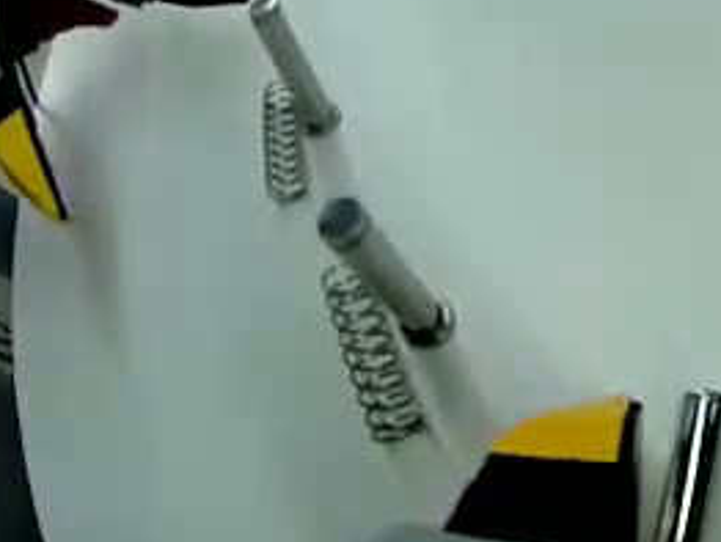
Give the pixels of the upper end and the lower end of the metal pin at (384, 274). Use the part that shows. (327, 203) and (446, 340)
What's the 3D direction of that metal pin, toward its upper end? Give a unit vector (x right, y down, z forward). (-0.41, -0.42, -0.81)
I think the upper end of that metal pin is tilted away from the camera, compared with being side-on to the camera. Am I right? No
